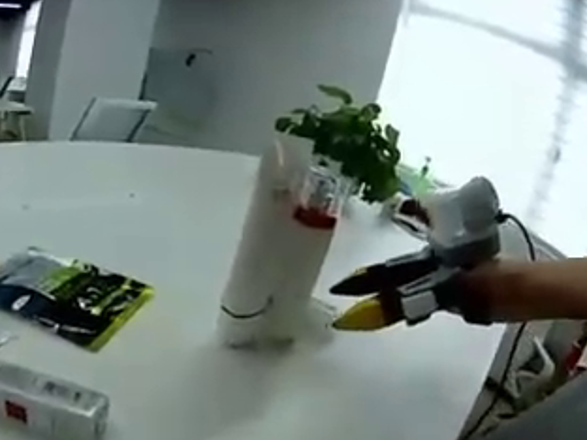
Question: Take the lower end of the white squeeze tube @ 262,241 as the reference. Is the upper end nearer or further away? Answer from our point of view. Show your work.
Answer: Ends: upper 287,134; lower 234,347
Axis, lower to upper (right, down, forward): x=0.26, y=-0.93, z=-0.25
Result: Nearer

